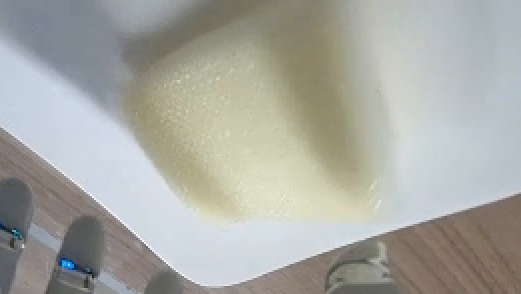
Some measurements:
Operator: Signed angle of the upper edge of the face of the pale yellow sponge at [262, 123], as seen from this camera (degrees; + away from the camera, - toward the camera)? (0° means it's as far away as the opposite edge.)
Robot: -40
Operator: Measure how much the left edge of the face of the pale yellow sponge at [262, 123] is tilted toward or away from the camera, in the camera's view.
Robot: away from the camera by 16°
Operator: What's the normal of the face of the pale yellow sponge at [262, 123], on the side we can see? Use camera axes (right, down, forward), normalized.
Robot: x=-0.21, y=0.66, z=-0.72
